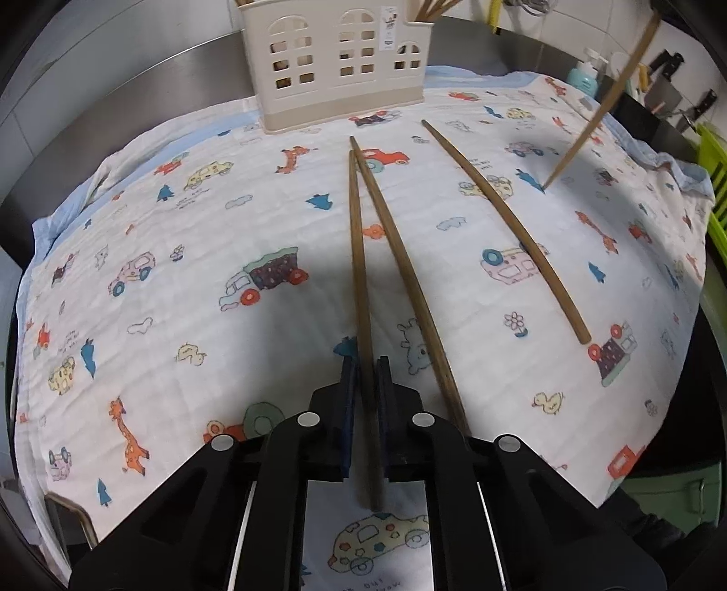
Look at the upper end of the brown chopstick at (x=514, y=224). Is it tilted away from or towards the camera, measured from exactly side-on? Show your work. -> Ends: upper (x=421, y=121); lower (x=587, y=343)
Axis, lower to upper (right, down, forward): [-0.32, -0.83, 0.45]
Result: away from the camera
